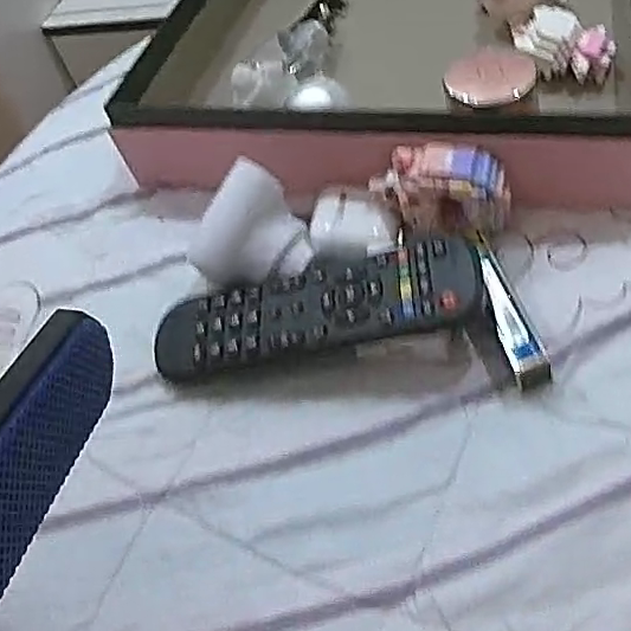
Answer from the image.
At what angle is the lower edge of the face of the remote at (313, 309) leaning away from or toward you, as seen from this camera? 33° toward
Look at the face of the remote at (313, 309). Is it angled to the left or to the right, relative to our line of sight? Left
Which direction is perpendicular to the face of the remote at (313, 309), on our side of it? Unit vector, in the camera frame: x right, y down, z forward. [-0.40, -0.50, -0.77]
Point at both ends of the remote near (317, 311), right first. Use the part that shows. (480, 268) and (152, 347)
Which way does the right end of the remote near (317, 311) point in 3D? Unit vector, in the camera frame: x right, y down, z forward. [0.92, -0.23, -0.33]
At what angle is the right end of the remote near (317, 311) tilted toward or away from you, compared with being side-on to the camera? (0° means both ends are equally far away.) 20° toward
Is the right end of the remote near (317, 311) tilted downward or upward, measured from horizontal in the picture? Up
